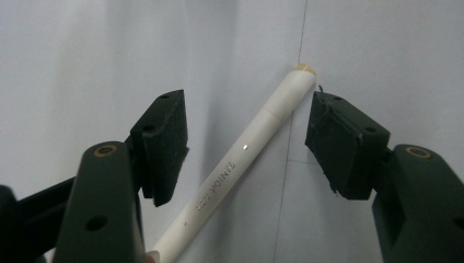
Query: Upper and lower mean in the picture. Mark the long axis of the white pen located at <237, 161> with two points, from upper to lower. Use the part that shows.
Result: <309, 67> and <158, 262>
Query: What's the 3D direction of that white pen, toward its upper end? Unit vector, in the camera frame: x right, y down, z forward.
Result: (0.61, -0.79, -0.06)
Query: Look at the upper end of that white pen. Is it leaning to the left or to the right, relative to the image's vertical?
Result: Right
